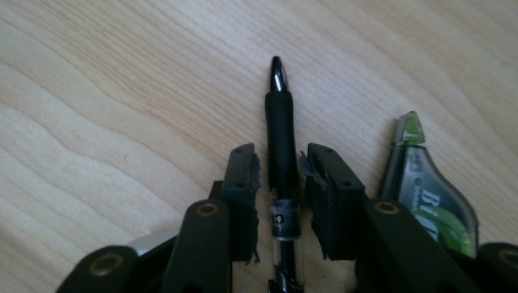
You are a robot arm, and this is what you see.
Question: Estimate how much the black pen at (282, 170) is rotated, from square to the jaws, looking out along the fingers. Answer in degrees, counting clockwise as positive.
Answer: -3

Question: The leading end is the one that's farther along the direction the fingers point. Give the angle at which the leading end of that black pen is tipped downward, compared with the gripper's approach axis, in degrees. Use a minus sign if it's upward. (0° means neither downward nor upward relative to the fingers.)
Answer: -64

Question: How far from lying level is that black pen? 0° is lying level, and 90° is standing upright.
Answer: 2 degrees.

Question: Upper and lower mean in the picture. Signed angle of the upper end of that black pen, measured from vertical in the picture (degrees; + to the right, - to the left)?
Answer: -3

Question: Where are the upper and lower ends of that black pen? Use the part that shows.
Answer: (275, 56) and (289, 292)

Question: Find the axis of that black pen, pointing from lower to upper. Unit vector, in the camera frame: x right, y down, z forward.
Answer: [-0.05, -0.99, 0.14]

